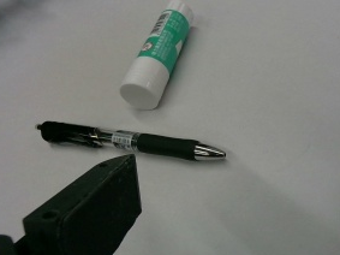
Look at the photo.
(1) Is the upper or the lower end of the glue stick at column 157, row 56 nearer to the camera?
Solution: The lower end
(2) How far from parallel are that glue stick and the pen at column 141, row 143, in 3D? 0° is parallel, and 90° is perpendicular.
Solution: 85 degrees
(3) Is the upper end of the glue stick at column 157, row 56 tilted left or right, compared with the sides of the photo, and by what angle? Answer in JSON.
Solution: {"direction": "right", "degrees": 27}
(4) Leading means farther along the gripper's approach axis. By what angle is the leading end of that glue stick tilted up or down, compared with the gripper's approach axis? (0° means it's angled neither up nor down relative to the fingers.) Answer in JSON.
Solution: {"direction": "up", "degrees": 42}
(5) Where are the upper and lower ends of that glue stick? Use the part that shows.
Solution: column 184, row 3 and column 132, row 105
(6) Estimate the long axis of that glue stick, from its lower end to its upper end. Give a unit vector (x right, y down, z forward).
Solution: [0.31, -0.82, 0.49]
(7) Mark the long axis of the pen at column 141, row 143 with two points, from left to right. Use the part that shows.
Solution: column 36, row 129 and column 225, row 153
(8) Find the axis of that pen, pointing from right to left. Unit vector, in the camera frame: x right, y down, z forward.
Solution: [-0.83, -0.08, 0.55]
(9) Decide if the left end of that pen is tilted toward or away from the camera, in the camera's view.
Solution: Away
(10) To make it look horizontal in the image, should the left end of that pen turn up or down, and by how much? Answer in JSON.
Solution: {"turn": "down", "degrees": 7}
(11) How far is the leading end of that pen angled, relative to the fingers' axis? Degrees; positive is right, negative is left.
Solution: -70
